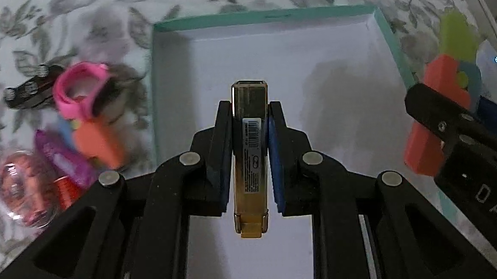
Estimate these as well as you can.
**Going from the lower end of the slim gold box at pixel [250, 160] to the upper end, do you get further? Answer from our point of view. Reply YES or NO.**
NO

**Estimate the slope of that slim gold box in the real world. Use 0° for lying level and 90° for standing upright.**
26°

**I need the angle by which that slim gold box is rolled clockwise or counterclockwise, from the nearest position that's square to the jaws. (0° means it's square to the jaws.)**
0°

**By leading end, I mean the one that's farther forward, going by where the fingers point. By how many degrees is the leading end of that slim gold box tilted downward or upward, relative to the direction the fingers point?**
68° upward

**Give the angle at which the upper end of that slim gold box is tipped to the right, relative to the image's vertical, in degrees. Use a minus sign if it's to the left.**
0

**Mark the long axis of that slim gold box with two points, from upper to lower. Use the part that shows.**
[250, 80] and [250, 238]

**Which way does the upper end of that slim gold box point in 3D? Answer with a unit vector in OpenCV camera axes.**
[0.00, -0.97, -0.25]

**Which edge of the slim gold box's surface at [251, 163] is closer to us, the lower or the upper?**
the upper edge

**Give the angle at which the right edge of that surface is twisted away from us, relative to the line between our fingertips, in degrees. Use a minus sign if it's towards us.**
-2

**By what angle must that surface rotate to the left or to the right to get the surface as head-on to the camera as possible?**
0°

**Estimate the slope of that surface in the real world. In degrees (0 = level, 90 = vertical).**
27°

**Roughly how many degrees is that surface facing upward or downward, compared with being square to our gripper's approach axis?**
22° upward

